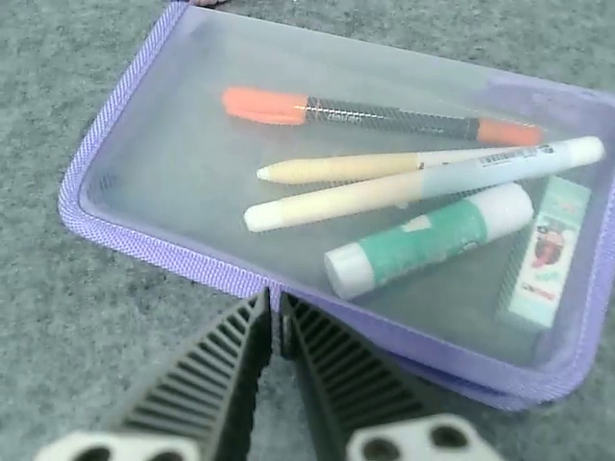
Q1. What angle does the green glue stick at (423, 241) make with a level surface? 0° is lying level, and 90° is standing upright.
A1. 1°.

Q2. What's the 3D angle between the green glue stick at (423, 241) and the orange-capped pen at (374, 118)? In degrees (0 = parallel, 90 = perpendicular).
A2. 31°.

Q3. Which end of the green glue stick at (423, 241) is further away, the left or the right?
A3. The right end.

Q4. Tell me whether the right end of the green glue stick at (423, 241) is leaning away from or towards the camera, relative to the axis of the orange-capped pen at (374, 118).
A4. Away.

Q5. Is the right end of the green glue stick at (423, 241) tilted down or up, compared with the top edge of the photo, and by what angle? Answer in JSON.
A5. {"direction": "up", "degrees": 22}

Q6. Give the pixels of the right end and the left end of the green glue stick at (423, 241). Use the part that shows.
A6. (529, 197) and (329, 280)

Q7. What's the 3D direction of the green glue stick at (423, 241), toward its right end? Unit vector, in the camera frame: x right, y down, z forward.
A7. x=0.92, y=-0.36, z=0.13

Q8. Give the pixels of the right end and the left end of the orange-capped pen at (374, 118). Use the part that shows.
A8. (541, 138) and (222, 100)

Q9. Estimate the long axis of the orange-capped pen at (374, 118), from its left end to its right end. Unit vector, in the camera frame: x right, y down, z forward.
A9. x=0.99, y=0.13, z=-0.06

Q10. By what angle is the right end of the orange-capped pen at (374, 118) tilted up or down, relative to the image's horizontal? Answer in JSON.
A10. {"direction": "down", "degrees": 7}

